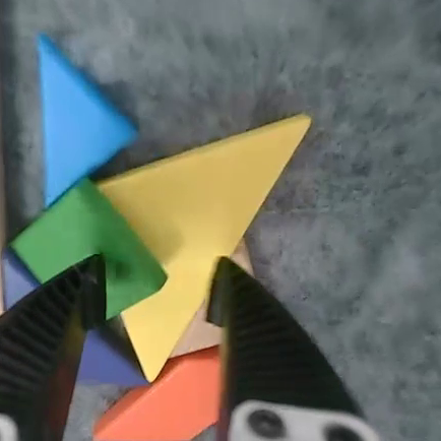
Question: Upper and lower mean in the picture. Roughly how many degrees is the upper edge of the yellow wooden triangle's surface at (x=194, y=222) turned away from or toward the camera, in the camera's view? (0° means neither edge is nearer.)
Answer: Toward the camera by 24°.

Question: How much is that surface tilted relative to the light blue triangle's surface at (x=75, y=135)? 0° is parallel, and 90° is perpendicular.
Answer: 3°.

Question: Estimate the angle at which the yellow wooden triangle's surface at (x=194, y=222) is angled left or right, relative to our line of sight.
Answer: Right by 5°.

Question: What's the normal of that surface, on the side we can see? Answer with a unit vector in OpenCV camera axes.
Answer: [0.13, 0.40, -0.91]

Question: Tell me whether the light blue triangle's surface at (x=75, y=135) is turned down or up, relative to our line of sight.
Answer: Down.

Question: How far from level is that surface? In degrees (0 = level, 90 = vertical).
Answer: 4°.

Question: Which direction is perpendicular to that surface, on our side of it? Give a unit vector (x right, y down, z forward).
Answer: [0.11, 0.43, -0.89]

